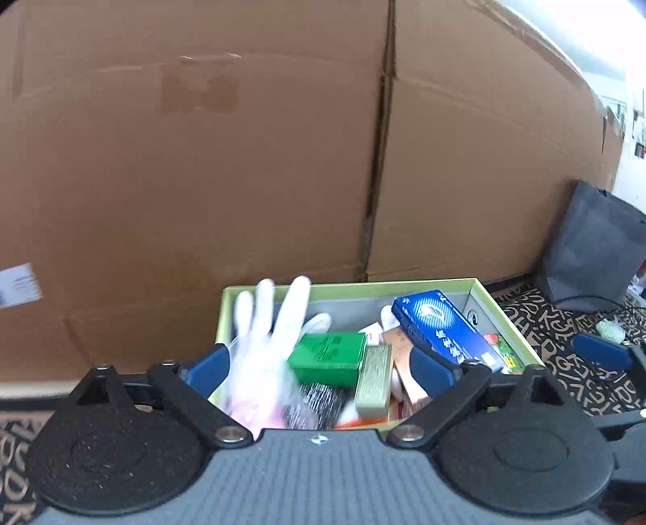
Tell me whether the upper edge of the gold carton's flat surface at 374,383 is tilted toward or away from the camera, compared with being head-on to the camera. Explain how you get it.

Normal (right, down, forward): (-0.01, -0.79, -0.62)
Result: Away from the camera

